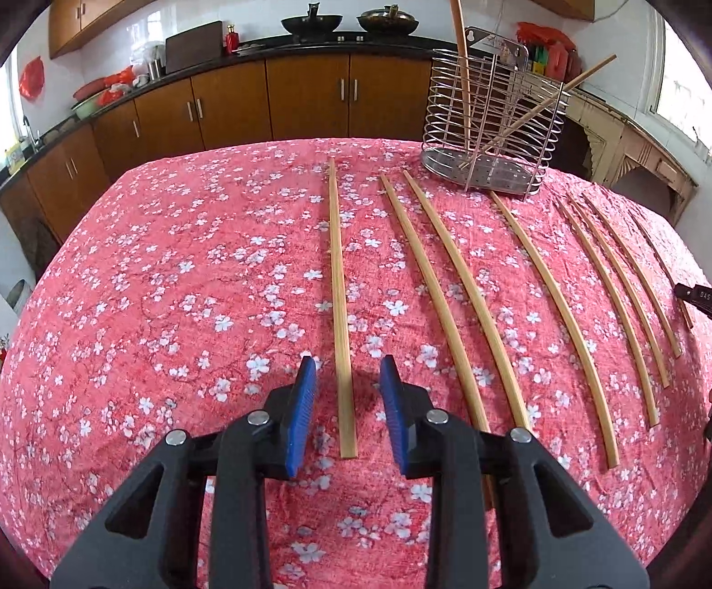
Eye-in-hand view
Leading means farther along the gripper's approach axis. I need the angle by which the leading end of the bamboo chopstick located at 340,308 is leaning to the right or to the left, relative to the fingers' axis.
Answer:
4 degrees left
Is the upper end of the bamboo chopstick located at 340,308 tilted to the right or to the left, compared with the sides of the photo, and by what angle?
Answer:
3 degrees left
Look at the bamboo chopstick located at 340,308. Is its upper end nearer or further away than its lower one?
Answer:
further away
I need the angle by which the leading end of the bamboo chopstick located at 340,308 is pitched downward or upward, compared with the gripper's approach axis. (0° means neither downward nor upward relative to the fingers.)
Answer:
36 degrees up
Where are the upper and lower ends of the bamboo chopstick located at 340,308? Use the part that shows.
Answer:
332,158 and 349,458
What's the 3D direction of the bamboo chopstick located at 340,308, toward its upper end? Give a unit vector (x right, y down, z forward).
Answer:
[-0.08, -0.78, 0.62]
